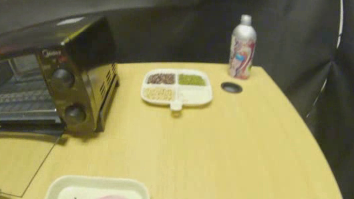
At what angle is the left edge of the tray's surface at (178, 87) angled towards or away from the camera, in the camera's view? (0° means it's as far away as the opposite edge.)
Towards by 4 deg

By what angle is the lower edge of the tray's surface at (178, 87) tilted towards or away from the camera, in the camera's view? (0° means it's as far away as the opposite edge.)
Towards by 58 deg

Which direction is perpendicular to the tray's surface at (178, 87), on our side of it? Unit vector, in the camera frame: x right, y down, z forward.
[0.04, -0.82, -0.58]

